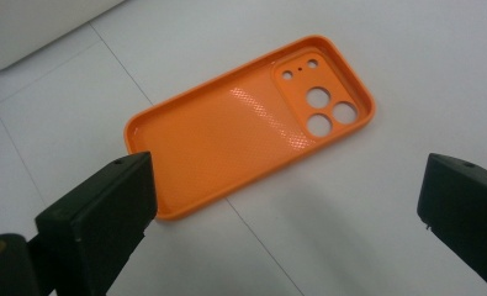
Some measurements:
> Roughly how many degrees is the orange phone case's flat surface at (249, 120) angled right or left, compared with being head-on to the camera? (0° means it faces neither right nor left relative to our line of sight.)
Left by 5 deg.
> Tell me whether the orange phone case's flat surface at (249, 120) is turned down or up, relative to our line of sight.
Up.
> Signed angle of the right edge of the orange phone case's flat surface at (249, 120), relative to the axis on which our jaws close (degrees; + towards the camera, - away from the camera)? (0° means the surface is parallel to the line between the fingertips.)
2
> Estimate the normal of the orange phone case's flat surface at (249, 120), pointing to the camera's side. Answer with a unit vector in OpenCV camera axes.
x=-0.10, y=-0.32, z=-0.94
